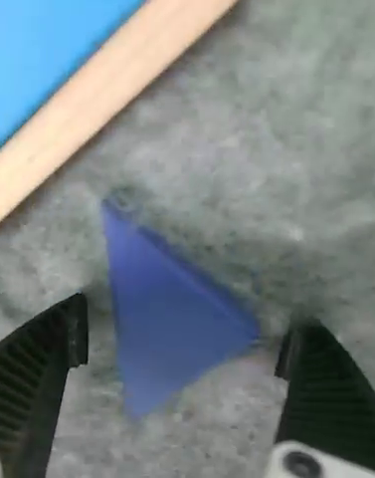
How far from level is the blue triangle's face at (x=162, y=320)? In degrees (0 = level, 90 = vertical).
2 degrees.
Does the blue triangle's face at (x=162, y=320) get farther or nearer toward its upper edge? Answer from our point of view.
Nearer.
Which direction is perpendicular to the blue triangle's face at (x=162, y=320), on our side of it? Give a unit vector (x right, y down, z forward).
(-0.03, 0.49, -0.87)
